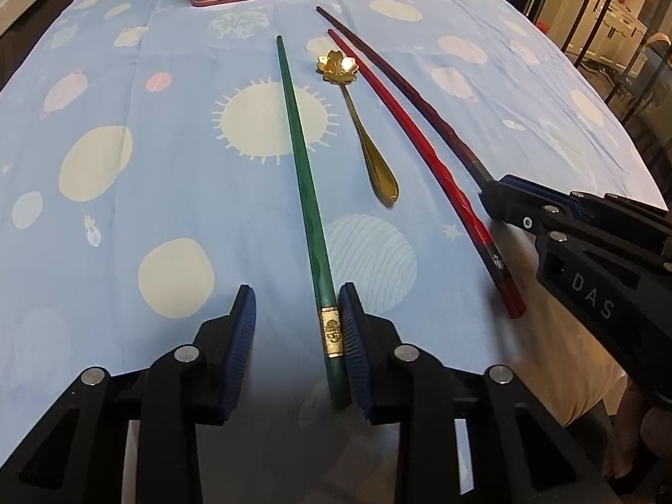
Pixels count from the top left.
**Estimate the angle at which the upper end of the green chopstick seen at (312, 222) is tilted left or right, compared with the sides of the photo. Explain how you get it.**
Ends: upper (278, 35); lower (343, 409)
Result: Left by 10 deg.

